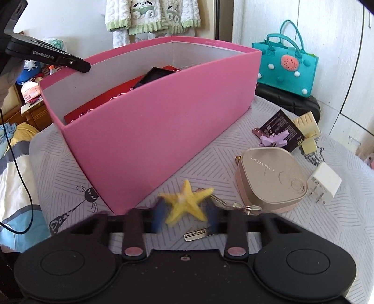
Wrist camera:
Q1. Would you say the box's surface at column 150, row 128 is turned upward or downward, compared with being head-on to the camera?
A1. Down.

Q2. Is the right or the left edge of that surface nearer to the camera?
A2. Left.

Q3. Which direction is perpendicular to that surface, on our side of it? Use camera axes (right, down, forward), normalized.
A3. x=0.75, y=0.48, z=-0.46

